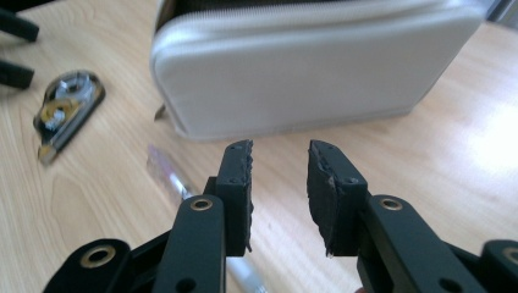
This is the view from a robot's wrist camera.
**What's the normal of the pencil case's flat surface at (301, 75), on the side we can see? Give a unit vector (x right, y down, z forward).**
(0.16, 0.86, -0.49)

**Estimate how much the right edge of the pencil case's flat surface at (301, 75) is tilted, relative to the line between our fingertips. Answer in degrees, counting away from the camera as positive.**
9

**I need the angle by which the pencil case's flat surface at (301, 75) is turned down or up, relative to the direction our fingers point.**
Down by 42°

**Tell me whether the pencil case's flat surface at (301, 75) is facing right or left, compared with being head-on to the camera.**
Right

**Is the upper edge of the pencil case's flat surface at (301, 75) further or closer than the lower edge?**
Closer

